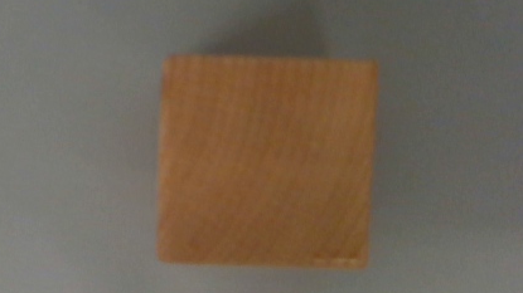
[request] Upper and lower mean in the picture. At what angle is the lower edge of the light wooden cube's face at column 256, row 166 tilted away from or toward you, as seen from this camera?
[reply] 2 degrees away
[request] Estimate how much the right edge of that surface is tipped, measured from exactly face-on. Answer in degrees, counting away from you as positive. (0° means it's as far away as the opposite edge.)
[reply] 7
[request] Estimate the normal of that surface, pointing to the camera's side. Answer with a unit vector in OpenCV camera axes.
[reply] (0.12, 0.02, -0.99)
